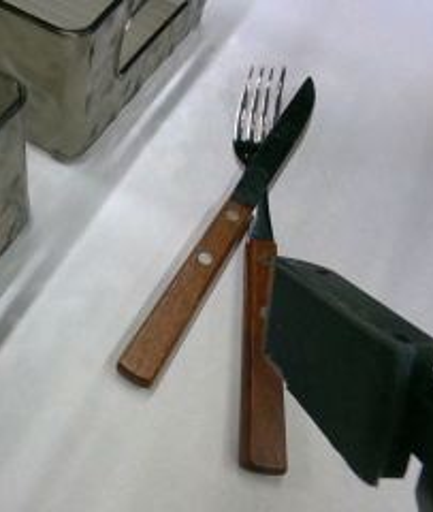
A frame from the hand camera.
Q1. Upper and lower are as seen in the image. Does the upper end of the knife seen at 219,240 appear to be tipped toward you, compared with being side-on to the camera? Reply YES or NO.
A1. NO

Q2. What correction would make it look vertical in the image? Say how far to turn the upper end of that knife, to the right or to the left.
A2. turn it 32° left

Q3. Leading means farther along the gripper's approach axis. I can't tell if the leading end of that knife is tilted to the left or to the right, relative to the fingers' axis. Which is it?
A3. right

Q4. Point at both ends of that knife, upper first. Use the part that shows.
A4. 318,83 and 130,380

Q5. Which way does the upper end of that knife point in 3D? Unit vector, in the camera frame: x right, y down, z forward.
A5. x=0.43, y=-0.71, z=0.55

